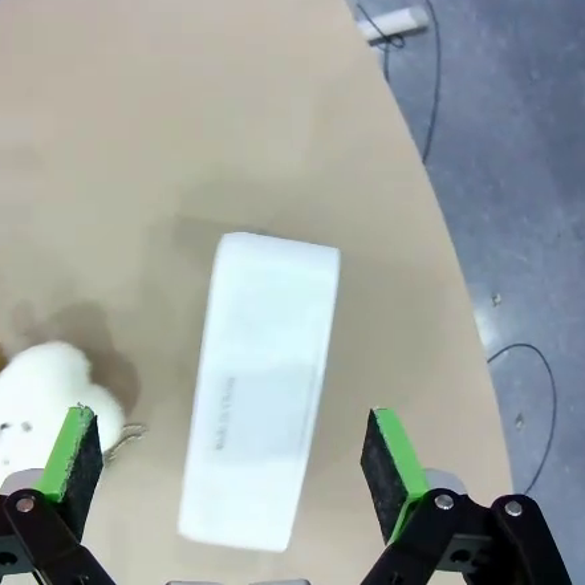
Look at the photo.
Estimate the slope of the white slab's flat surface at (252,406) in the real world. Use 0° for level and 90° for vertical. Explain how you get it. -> Normal (right, down, forward): x=0.01, y=0.05, z=-1.00
Up: x=-0.01, y=0.04, z=-1.00
Result: 1 deg
